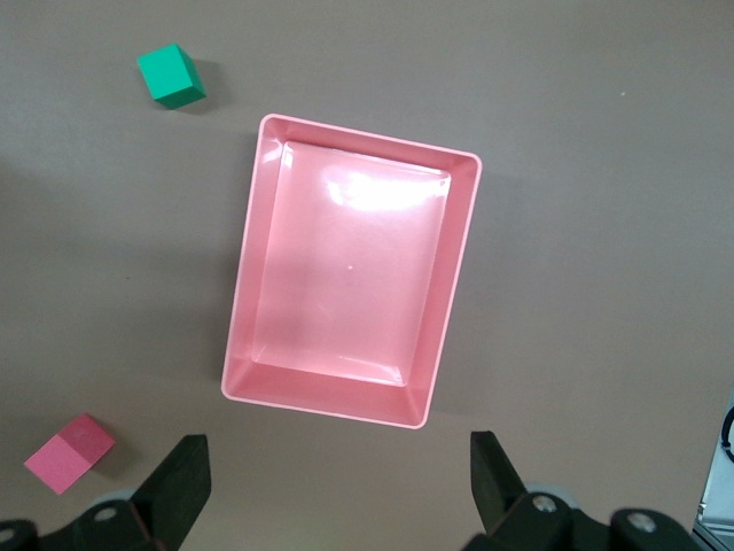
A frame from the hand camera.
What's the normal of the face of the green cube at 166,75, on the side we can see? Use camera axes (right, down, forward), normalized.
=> (0.02, 0.16, -0.99)
